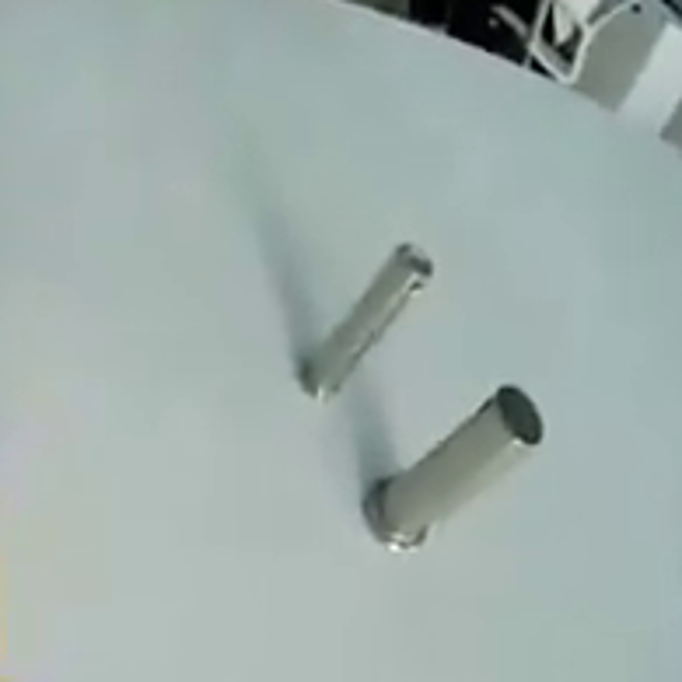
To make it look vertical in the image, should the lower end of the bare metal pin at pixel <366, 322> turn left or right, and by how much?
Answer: Turn it right by 39°.
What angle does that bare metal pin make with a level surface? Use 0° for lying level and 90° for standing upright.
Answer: 89°.
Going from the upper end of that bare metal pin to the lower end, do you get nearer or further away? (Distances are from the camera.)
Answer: Further away.
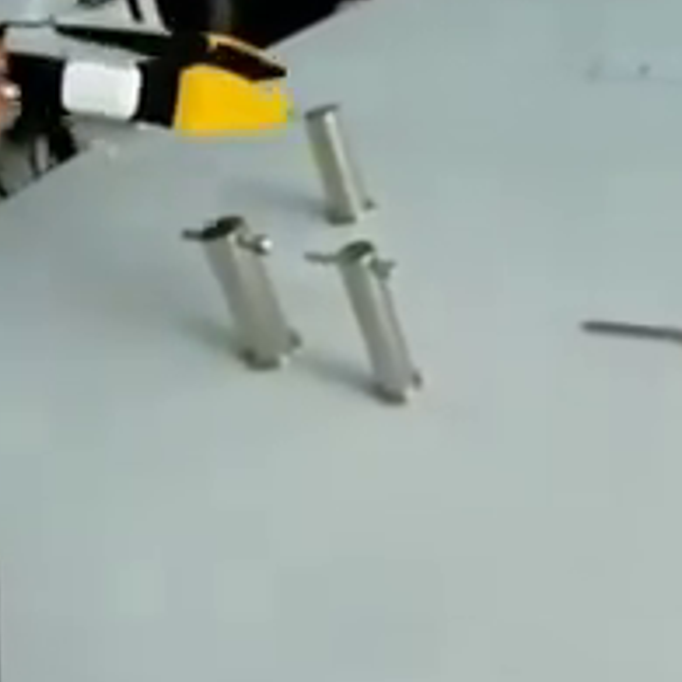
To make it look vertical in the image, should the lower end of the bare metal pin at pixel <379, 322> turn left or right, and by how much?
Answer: Turn it left by 17°.
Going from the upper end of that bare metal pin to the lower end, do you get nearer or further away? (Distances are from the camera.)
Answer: Further away.
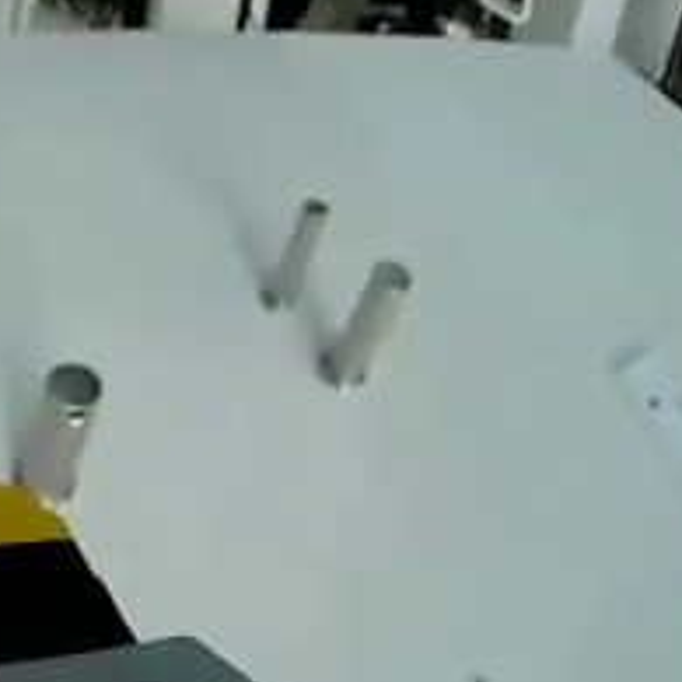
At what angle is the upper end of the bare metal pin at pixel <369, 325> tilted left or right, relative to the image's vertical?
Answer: Right by 29°.
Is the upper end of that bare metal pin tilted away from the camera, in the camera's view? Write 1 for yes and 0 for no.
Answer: 0
